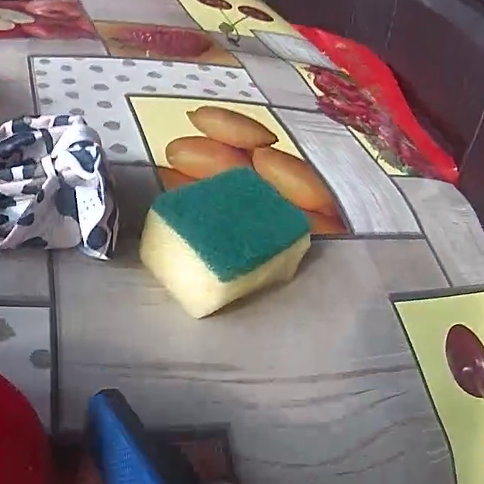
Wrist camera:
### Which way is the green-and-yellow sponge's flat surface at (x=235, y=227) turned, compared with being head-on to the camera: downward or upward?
Upward

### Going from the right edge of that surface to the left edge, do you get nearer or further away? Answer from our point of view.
Nearer

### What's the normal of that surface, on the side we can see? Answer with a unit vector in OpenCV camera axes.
[0.34, -0.69, -0.64]

